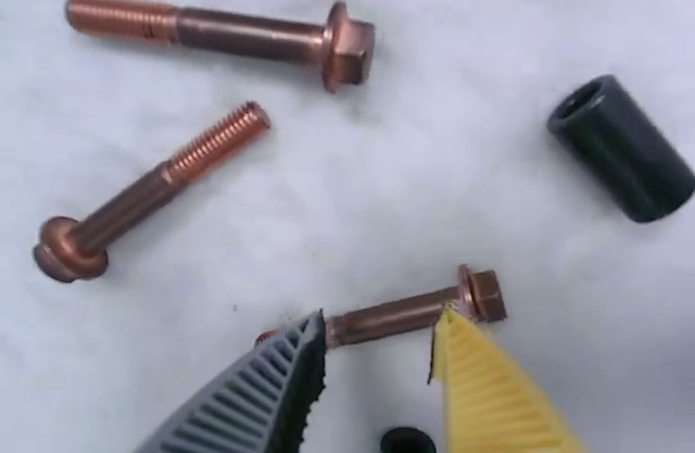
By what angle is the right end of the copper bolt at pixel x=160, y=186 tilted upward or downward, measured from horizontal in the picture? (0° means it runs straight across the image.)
36° upward
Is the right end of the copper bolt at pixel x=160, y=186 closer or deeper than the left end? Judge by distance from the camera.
closer
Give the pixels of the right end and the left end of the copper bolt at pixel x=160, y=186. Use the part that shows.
x=263, y=111 and x=44, y=272
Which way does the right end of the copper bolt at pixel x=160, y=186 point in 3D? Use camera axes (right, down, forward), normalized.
x=0.82, y=-0.53, z=-0.21
